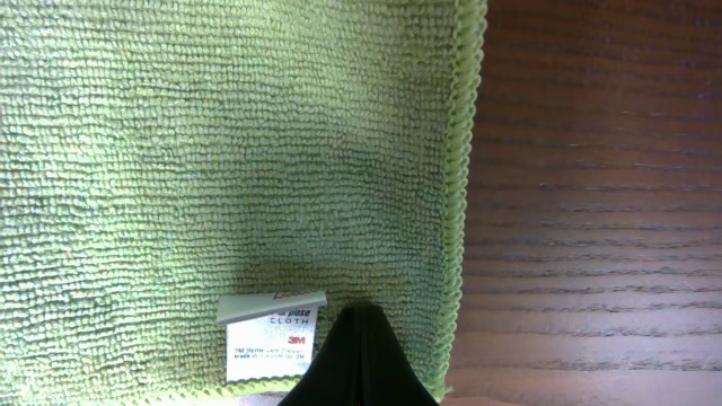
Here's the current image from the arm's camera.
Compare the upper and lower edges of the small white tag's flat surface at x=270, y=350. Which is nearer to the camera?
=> Upper.
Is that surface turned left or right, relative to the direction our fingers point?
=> Right.
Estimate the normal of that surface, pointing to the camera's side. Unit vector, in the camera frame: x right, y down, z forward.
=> x=0.15, y=0.31, z=-0.94
